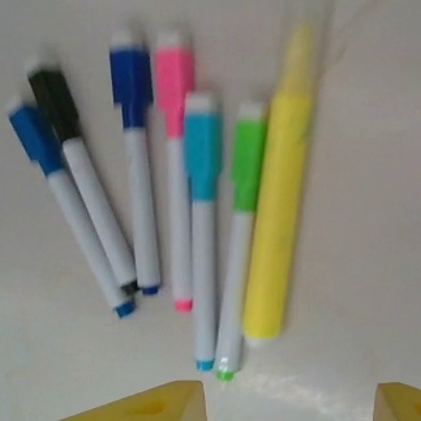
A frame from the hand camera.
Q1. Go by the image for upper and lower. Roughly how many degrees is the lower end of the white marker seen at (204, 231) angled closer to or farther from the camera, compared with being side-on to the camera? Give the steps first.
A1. Ends: lower (206, 370); upper (202, 93)
Axis, upper to lower (right, down, forward): [0.01, 0.99, 0.15]
Result: Farther from the camera by 12 degrees.

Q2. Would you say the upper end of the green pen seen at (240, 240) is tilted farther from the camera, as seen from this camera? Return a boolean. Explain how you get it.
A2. Ends: upper (254, 101); lower (225, 381)
Axis, lower to upper (right, down, forward): [0.09, -0.97, -0.23]
Result: False

